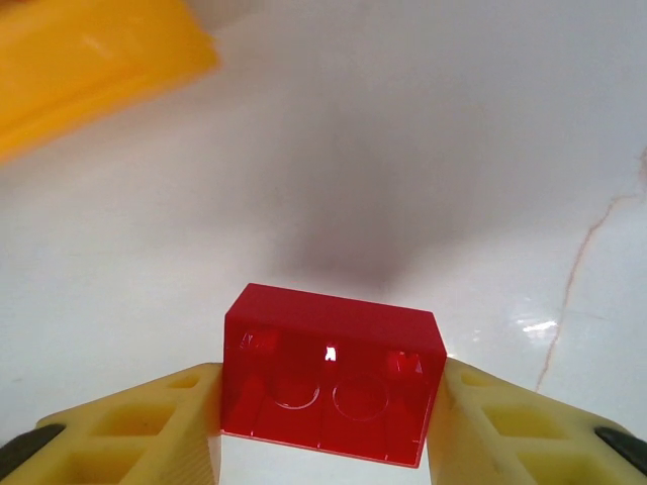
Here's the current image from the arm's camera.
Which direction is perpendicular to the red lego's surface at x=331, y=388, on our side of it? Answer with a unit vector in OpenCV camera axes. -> [-0.07, 0.19, -0.98]
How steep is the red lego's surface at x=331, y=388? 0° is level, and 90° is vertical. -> 4°.
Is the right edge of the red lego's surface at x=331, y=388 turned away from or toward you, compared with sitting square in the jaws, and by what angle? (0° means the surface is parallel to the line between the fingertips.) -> Toward by 4°.
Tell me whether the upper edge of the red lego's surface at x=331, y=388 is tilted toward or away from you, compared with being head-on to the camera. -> Toward.
